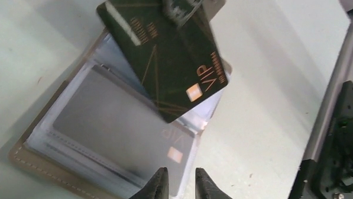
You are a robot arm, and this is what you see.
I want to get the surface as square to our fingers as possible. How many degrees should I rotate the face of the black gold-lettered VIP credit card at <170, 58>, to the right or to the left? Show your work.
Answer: Normal (right, down, forward): x=0.33, y=0.47, z=-0.82
Fingers: x=0.02, y=-0.65, z=0.76
Result: turn it 21 deg left
